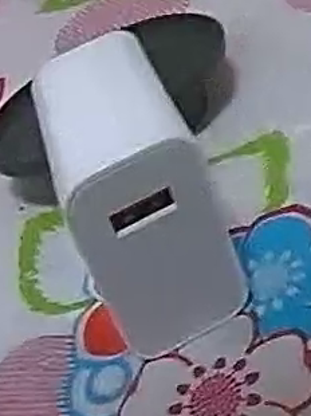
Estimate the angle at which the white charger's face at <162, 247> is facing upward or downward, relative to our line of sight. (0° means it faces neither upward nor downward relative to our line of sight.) down by 33 degrees
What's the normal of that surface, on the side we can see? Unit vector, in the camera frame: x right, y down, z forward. [0.26, 0.49, -0.83]
